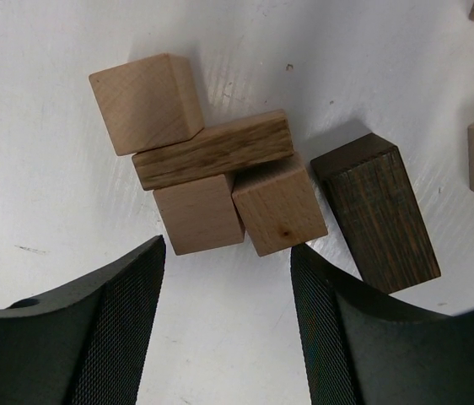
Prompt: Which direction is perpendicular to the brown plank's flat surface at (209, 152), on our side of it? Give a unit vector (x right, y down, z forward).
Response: (-0.07, 0.32, -0.94)

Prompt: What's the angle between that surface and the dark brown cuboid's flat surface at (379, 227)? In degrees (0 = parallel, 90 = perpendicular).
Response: 2 degrees

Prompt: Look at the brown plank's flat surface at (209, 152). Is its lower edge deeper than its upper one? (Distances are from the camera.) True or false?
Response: True

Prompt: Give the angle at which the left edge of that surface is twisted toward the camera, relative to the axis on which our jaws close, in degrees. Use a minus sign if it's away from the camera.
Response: -3

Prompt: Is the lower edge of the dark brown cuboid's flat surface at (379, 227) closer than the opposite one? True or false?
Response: False

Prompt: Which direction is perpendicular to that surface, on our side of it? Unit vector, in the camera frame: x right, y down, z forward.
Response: (-0.03, 0.32, -0.95)

